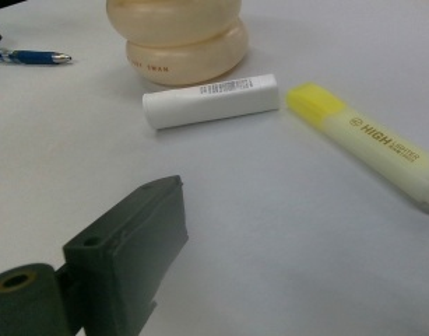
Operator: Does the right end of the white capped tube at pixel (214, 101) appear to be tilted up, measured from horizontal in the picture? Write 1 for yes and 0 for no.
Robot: 1
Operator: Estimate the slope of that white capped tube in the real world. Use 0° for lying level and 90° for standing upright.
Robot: 1°
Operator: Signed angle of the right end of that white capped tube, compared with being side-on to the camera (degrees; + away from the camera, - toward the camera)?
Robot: -3
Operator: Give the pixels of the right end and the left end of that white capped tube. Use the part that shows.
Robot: (278, 89) and (145, 114)
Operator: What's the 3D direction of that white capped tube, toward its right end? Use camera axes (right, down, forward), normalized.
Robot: x=0.97, y=-0.21, z=-0.10
